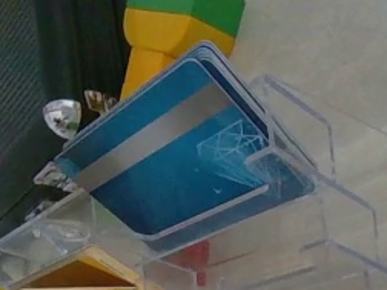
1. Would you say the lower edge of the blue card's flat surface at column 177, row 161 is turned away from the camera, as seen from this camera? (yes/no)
Yes.
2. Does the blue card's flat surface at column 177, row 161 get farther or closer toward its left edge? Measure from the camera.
Farther.
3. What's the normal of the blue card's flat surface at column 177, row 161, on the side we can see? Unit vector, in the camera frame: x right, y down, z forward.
(-0.38, 0.58, -0.72)
